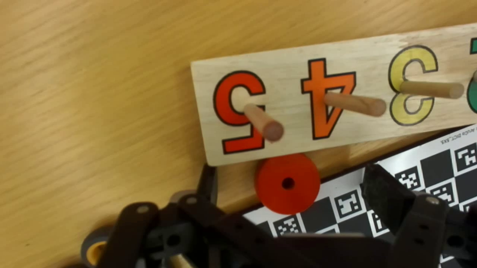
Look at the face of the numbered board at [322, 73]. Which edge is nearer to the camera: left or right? Left
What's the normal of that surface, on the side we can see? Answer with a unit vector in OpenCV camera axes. (0.10, 0.24, -0.97)
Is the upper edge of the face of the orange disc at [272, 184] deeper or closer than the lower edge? Closer
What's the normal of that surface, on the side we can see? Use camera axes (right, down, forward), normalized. (0.06, 0.14, -0.99)
